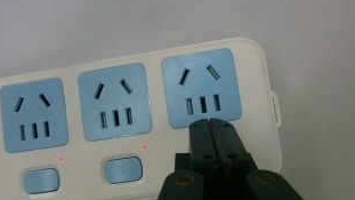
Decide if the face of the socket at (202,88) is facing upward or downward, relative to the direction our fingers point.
up
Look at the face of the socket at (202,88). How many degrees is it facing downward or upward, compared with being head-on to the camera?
11° up
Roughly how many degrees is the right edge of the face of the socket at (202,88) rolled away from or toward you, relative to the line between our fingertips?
4° toward
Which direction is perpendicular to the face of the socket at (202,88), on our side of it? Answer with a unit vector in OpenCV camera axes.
(-0.12, -0.14, -0.98)
